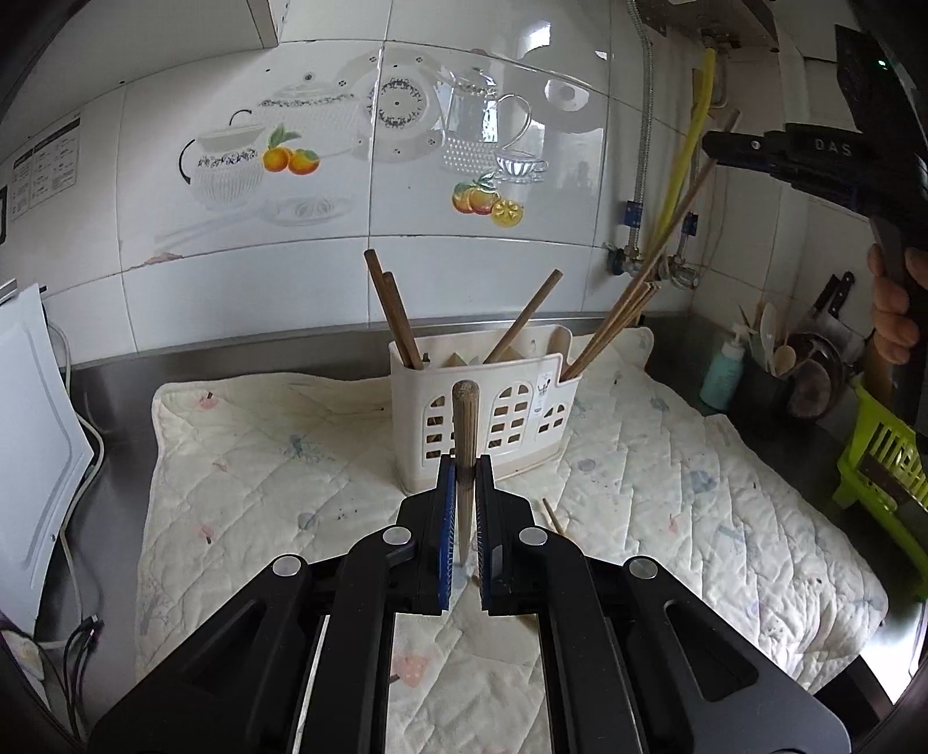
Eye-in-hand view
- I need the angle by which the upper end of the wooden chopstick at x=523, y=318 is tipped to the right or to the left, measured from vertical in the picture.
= 37° right
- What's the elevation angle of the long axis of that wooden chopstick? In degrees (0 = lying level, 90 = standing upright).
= 61°
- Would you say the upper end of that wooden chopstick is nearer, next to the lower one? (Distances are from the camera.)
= yes
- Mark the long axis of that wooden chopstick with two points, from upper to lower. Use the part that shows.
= x=559, y=270 and x=487, y=365
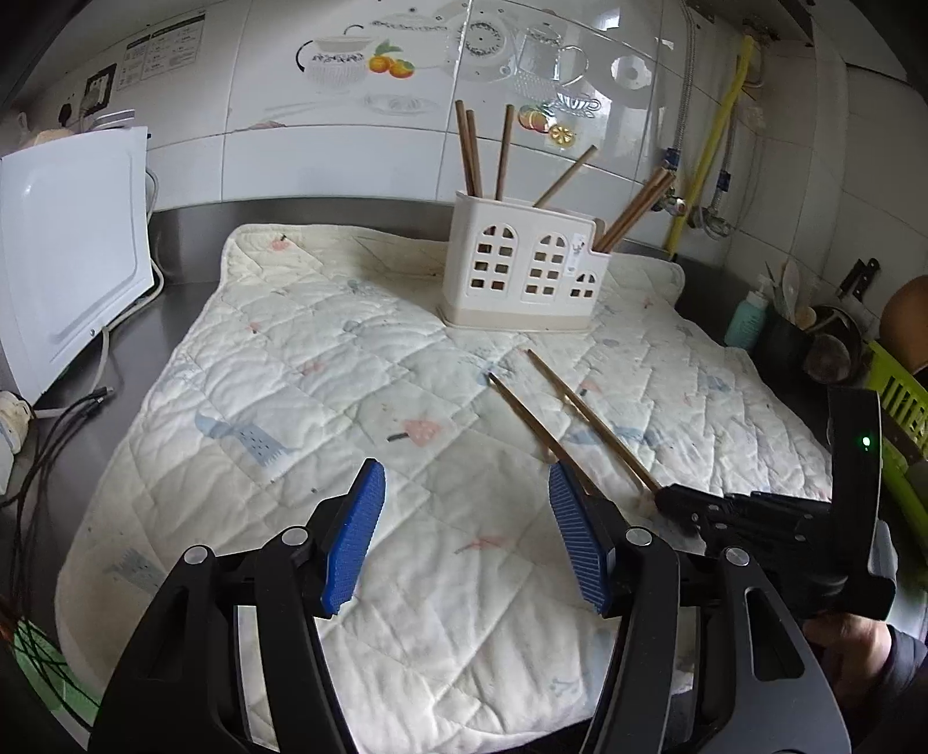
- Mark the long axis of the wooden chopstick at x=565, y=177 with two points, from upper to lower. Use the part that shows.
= x=596, y=147 and x=535, y=207
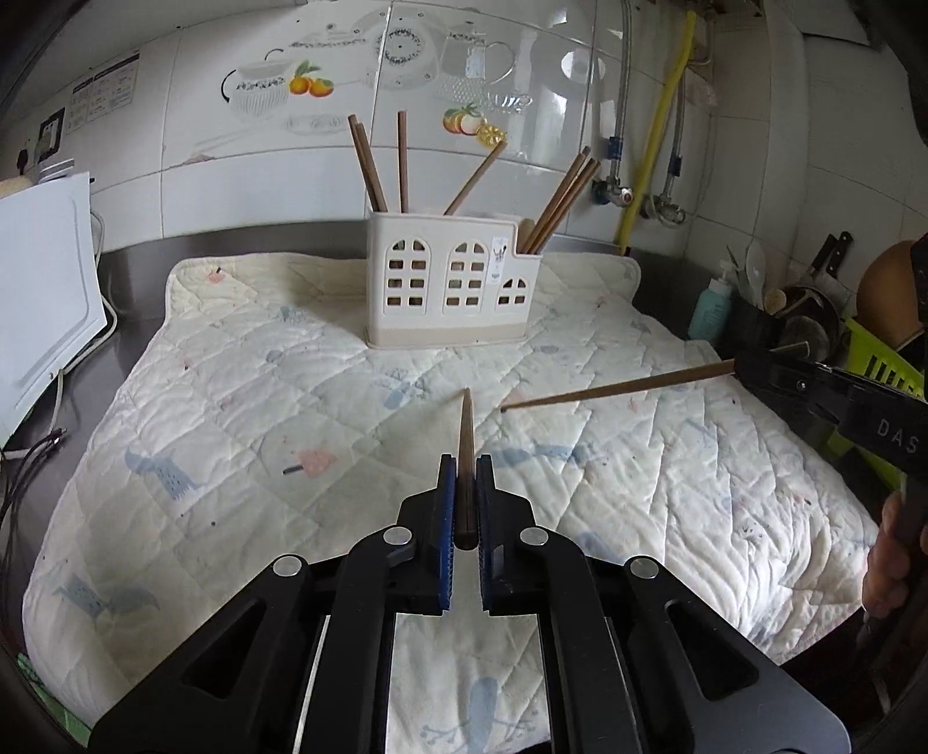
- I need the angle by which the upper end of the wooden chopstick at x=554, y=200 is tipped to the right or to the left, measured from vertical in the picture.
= 32° right
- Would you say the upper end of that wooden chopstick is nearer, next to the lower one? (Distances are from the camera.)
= yes
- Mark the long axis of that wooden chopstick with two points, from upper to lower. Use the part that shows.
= x=588, y=146 and x=521, y=254
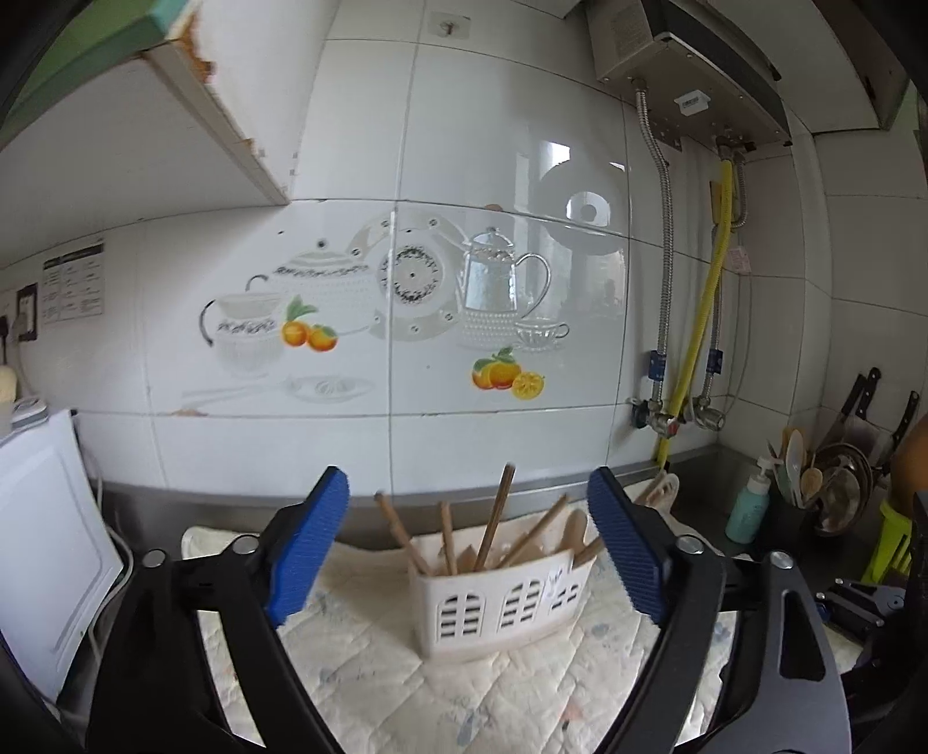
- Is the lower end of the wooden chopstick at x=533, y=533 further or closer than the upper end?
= further
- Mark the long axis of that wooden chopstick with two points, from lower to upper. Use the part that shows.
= x=497, y=568 and x=568, y=496
